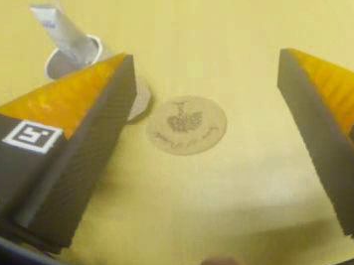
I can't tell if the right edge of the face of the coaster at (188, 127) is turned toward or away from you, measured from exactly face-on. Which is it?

Toward.

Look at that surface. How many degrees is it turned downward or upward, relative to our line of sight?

22° up.

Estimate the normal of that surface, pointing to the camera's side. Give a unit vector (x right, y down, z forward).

(-0.32, -0.35, -0.88)

